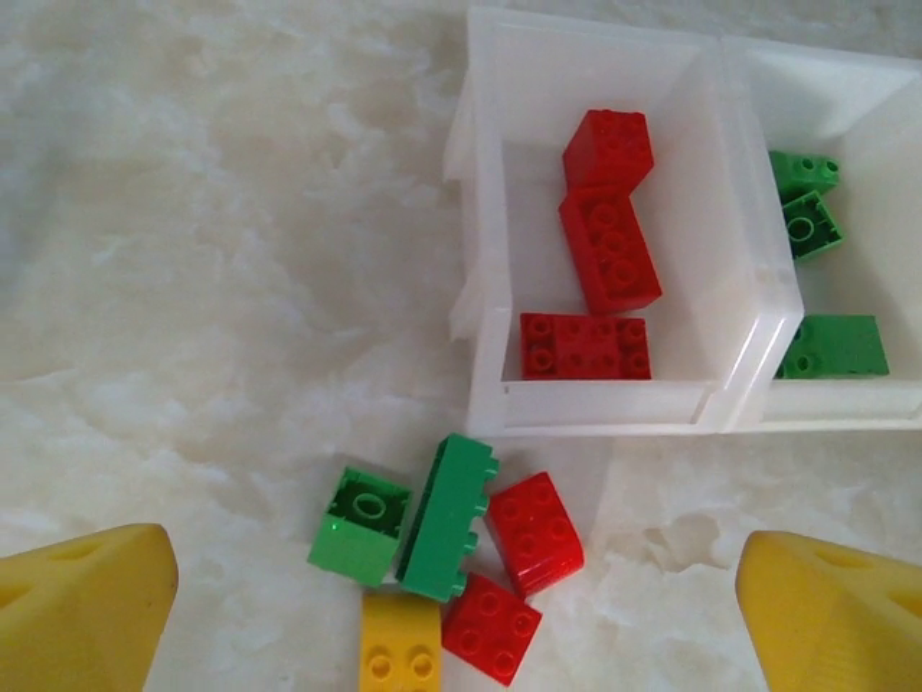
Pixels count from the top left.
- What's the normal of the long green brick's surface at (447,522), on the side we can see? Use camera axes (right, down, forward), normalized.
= [0.19, -0.30, -0.93]
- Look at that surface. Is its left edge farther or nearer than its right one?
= nearer
